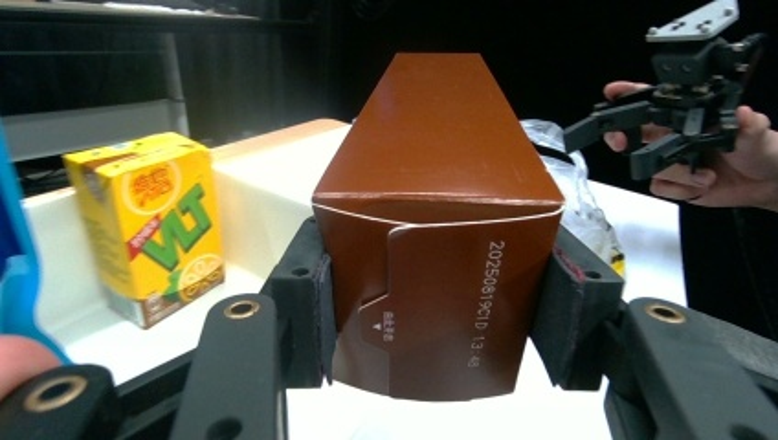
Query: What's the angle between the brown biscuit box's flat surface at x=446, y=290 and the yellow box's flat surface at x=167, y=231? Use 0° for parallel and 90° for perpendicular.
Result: 60°
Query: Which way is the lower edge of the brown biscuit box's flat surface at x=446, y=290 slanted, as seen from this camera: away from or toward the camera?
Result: away
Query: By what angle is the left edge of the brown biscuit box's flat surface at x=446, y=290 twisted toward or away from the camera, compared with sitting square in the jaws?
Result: 0°
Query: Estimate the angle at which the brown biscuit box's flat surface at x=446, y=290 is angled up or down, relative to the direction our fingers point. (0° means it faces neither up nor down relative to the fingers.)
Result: down by 8°
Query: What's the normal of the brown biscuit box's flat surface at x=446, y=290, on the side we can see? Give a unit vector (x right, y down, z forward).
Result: (0.00, 0.43, -0.90)
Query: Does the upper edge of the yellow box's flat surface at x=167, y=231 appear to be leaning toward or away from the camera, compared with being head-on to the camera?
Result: toward
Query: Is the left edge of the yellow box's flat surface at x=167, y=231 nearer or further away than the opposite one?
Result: nearer
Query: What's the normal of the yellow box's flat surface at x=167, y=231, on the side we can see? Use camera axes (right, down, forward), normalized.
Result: (0.86, 0.31, -0.40)
